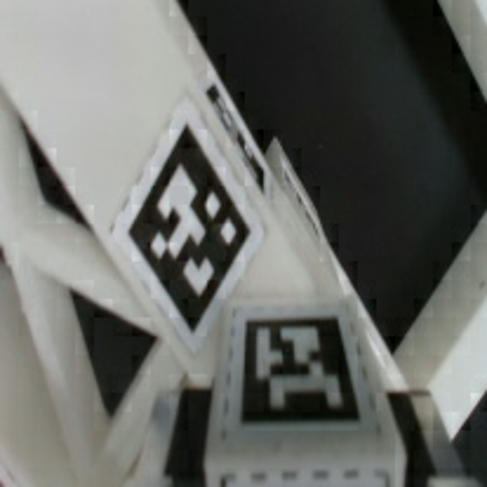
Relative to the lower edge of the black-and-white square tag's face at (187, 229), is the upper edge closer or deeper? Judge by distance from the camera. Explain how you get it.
Normal (right, down, forward): x=-0.07, y=0.23, z=-0.97
Result: closer
